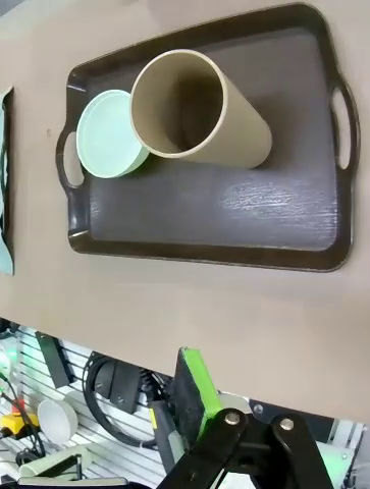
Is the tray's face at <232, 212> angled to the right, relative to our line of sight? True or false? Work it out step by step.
Normal (right, down, forward): (-0.48, 0.05, -0.88)
Result: False
